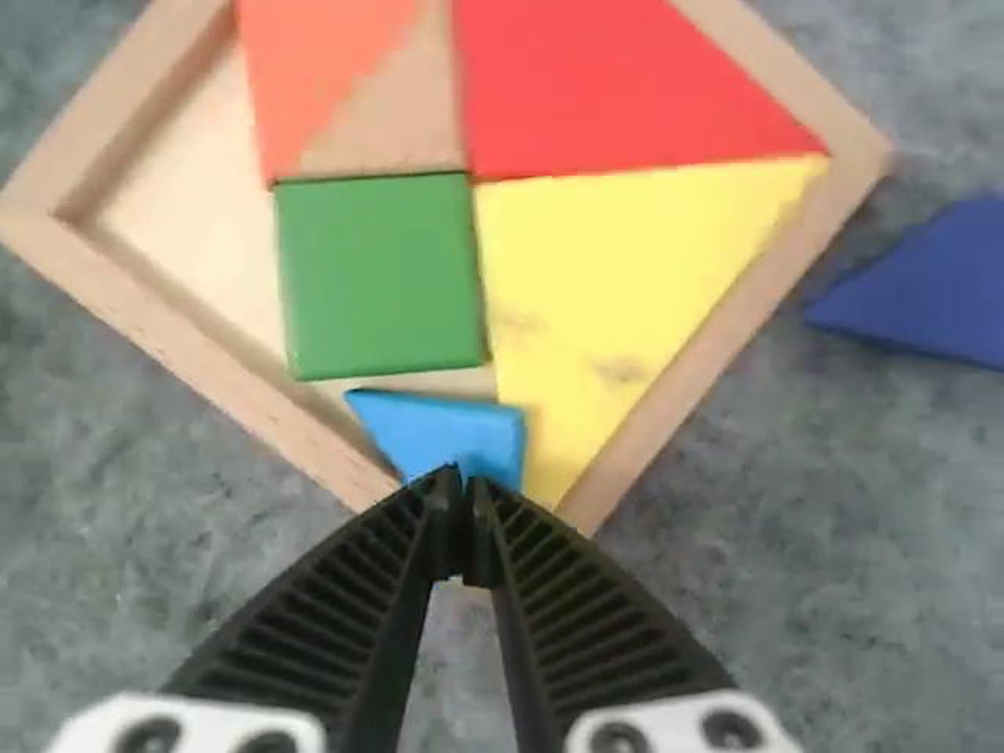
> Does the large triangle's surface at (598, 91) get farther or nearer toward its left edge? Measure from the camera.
Nearer
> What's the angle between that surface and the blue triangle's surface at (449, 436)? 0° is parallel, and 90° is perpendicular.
17 degrees
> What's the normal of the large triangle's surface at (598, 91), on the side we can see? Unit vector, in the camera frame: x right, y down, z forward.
[0.10, 0.06, -0.99]
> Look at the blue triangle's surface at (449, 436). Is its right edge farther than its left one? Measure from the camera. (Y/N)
N
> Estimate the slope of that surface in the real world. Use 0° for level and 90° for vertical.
16 degrees
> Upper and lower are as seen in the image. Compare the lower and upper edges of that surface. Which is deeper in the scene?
The lower edge
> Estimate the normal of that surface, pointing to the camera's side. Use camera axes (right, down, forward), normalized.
[-0.13, 0.22, -0.97]
